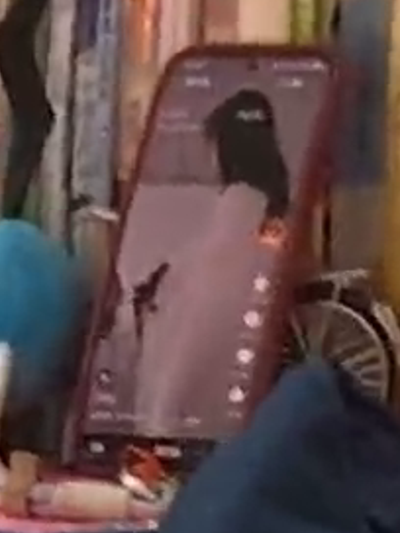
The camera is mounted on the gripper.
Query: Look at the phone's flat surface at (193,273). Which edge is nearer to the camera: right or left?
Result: The right edge
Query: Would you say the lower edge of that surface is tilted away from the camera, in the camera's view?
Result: No
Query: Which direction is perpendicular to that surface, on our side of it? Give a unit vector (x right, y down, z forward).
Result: (-0.40, -0.27, -0.88)
